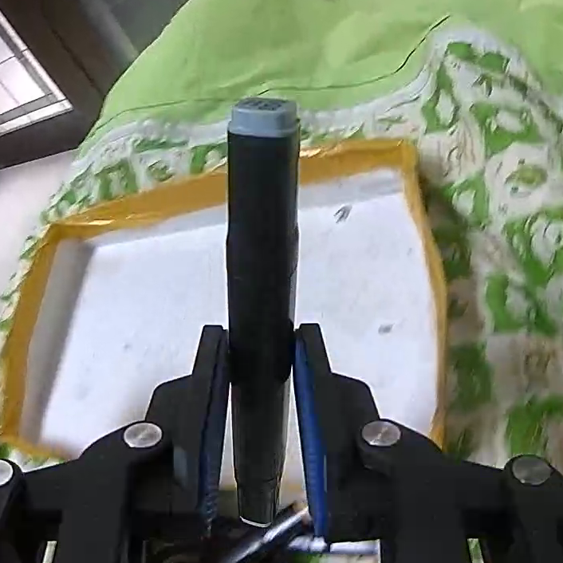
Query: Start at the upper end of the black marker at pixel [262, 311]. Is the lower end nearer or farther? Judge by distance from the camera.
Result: Farther.
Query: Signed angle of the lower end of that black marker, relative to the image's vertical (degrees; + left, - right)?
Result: 2
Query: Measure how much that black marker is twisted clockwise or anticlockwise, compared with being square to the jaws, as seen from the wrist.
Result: Clockwise by 1 degree.
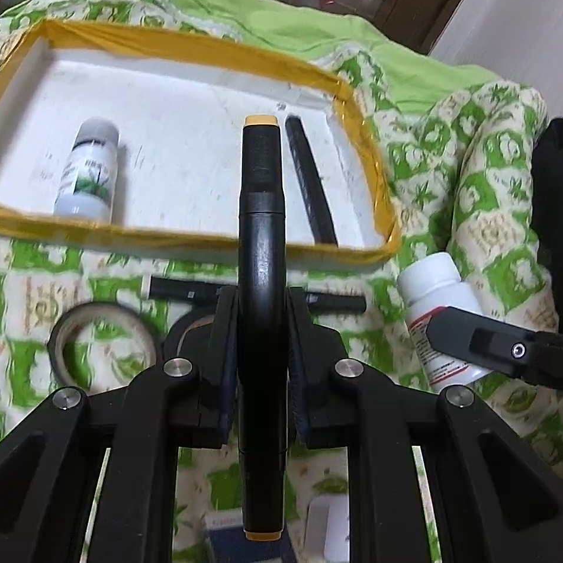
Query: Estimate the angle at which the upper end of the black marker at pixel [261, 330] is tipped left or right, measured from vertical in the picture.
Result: Left by 1 degree.
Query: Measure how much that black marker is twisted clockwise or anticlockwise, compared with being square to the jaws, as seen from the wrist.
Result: Anticlockwise by 1 degree.
